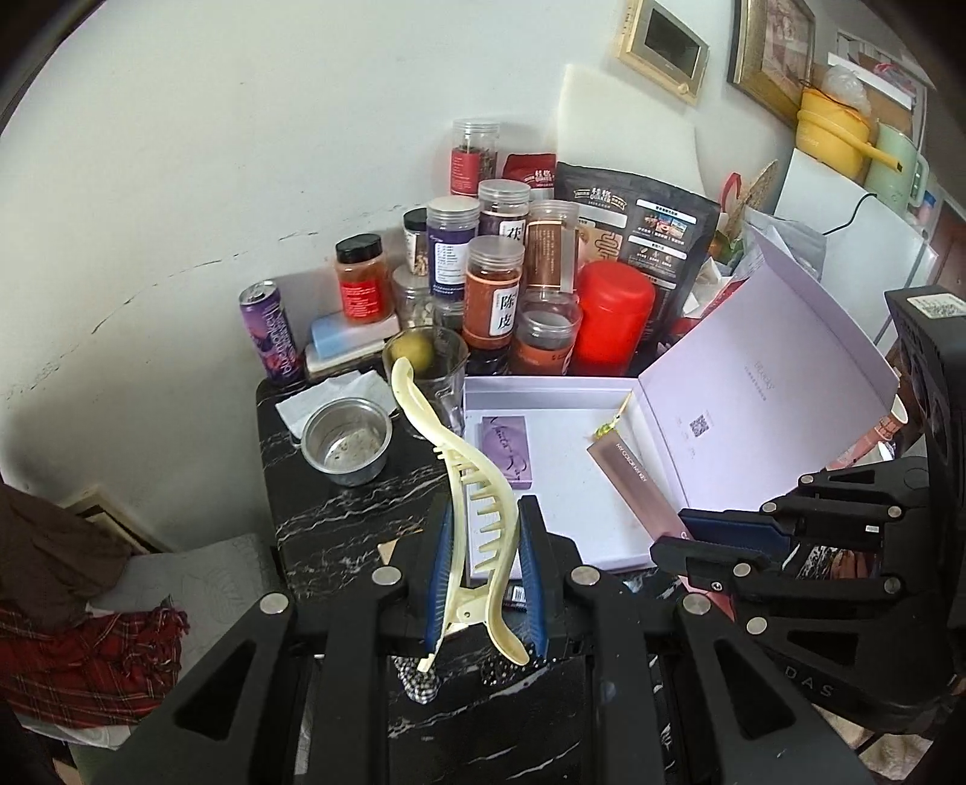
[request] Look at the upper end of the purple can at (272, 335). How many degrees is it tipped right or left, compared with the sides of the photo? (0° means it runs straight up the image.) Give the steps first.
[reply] Ends: upper (255, 283); lower (291, 385)
Result: left by 20 degrees
